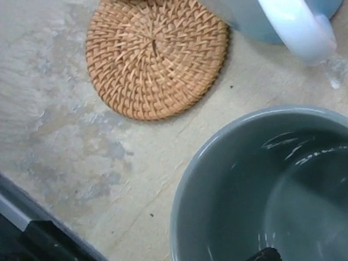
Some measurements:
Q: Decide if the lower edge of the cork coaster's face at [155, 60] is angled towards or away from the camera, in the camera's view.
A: Towards.
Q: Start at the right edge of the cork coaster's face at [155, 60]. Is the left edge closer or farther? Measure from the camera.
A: Farther.
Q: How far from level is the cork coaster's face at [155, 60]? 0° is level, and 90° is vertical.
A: 1 deg.
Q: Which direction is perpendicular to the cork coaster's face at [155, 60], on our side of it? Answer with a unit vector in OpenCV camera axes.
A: (-0.62, -0.22, -0.75)
